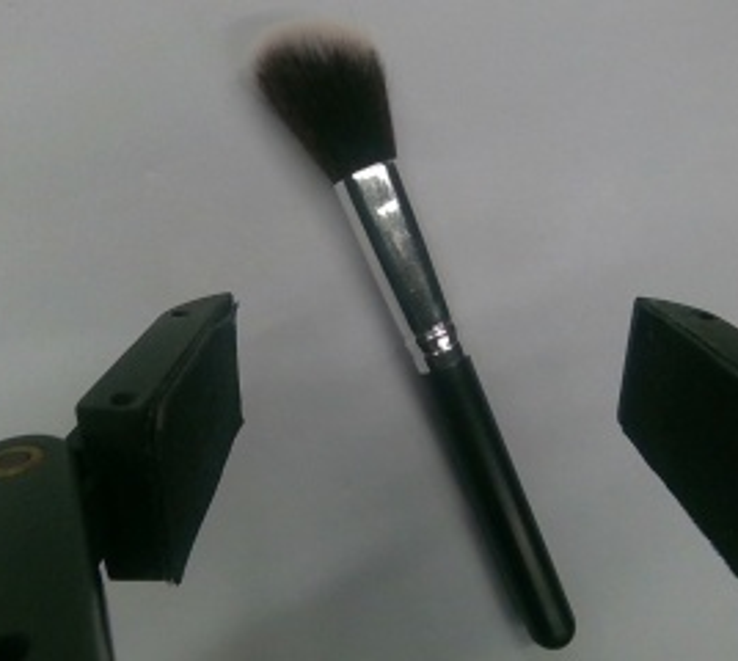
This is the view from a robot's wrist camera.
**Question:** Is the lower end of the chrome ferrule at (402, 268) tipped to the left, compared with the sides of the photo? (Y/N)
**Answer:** N

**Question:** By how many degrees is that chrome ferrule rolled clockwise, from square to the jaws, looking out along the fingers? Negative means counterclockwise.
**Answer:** -22

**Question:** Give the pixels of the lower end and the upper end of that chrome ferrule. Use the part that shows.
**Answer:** (441, 365) and (363, 169)

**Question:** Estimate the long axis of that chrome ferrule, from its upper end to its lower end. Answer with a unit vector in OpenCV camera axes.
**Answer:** (0.38, 0.92, 0.08)

